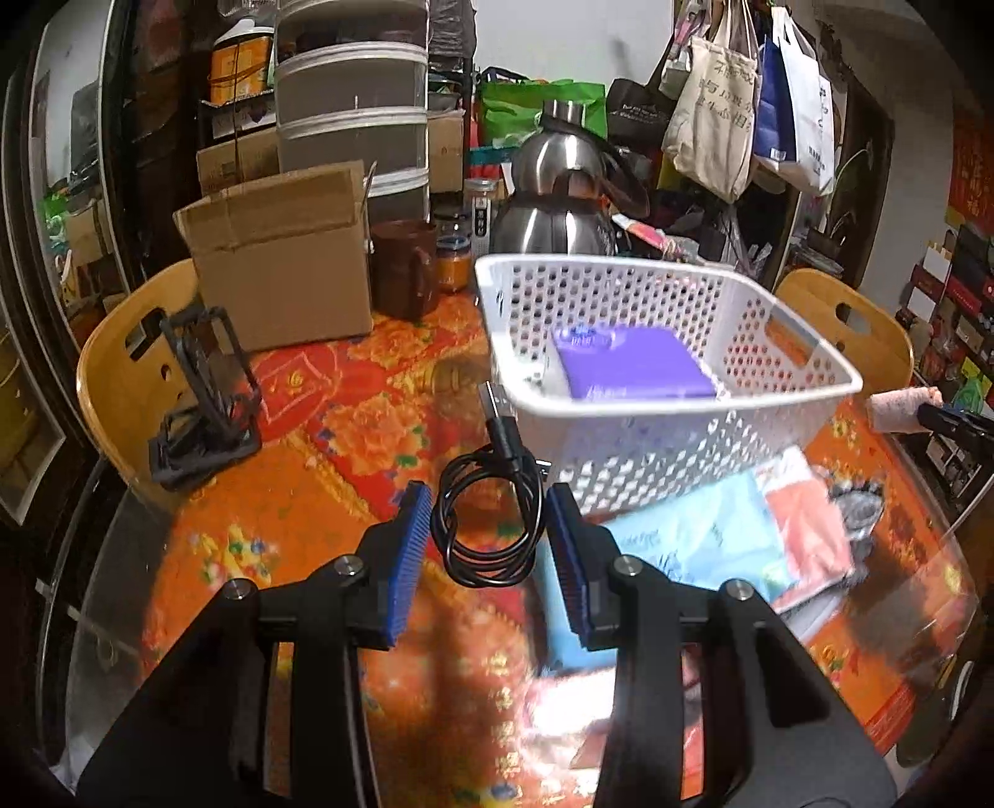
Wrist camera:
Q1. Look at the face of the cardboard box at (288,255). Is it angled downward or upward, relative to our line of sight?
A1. Down

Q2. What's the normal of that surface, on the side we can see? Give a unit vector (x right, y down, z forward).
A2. [0.26, 0.67, -0.70]

